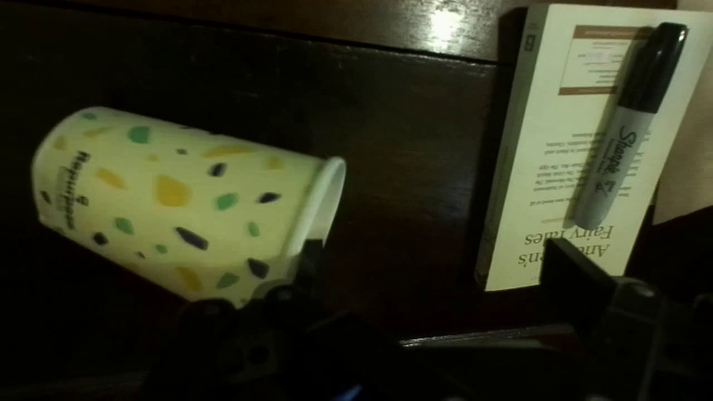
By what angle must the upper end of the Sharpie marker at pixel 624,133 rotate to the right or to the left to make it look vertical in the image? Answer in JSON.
{"turn": "left", "degrees": 24}
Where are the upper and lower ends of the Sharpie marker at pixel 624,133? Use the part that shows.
674,23 and 582,227
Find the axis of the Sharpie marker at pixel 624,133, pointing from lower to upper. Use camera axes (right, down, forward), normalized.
(0.16, -0.90, -0.41)
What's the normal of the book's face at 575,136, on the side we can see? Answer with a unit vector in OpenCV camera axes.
(0.24, 0.43, -0.87)
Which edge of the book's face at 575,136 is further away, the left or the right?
right
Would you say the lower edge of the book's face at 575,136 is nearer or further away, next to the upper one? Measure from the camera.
further away
